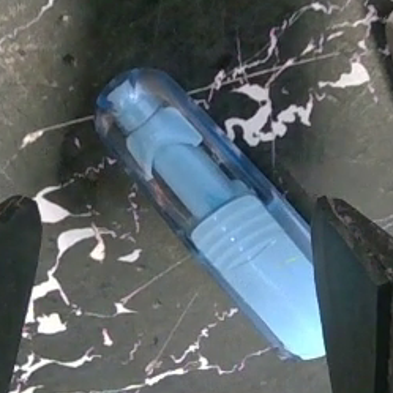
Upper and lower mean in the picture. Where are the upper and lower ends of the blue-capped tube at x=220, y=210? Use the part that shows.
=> x=118, y=76 and x=327, y=351
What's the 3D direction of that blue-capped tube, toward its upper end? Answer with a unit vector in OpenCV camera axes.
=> [-0.59, -0.77, -0.23]
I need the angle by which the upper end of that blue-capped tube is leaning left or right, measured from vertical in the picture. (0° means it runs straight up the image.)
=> 37° left
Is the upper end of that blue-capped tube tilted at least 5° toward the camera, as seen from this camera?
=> Yes
